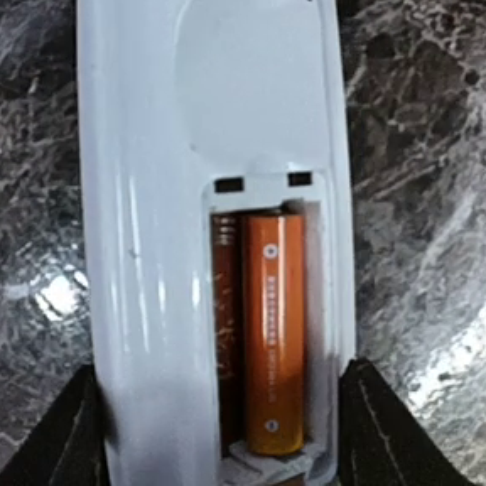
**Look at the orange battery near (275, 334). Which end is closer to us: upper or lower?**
upper

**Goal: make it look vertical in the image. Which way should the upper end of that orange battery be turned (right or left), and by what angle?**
turn it left by 1 degree

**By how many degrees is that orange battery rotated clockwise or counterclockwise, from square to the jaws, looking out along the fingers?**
clockwise by 1 degree

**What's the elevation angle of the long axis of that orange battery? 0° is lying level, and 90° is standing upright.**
0 degrees

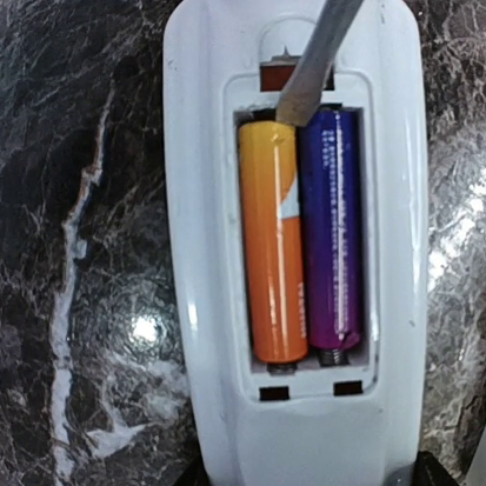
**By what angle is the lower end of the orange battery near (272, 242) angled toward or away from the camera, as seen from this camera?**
away by 8 degrees

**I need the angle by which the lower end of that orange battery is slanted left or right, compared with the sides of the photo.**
right by 3 degrees

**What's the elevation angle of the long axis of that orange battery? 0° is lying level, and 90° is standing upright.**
1 degree

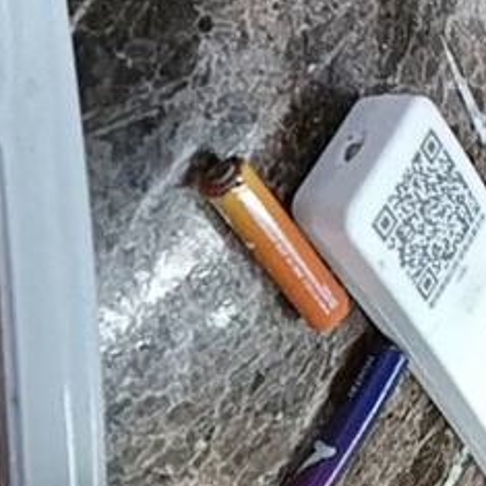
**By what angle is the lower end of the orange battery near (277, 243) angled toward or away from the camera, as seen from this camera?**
away by 34 degrees

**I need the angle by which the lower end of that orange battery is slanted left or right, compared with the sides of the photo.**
right by 38 degrees

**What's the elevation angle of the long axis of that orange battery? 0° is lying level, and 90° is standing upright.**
1 degree

